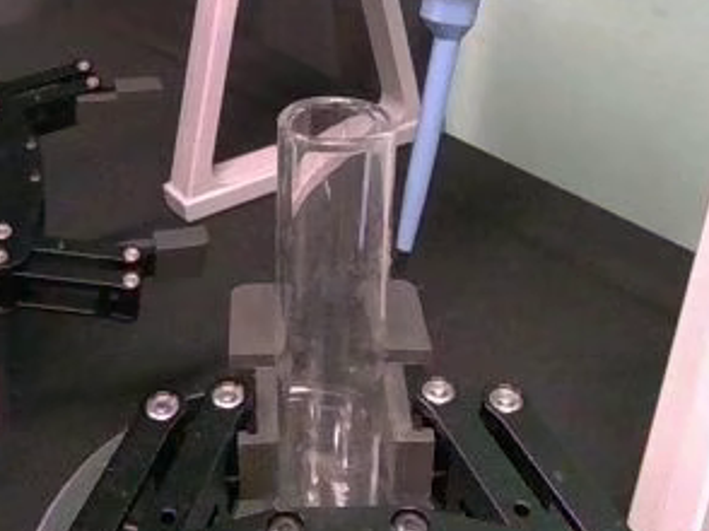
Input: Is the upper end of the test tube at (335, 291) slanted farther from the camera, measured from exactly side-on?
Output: nope
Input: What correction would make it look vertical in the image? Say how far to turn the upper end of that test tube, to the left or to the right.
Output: 0°
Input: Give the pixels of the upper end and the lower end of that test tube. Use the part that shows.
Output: (335, 97) and (335, 506)
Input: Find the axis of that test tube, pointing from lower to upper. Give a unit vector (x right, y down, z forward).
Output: x=0.02, y=-0.88, z=-0.47
